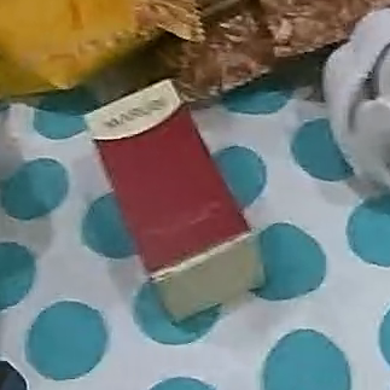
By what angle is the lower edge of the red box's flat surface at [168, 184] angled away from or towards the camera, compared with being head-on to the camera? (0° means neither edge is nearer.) 36° towards.
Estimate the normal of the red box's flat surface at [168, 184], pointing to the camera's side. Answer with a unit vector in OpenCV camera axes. (-0.18, -0.56, -0.81)
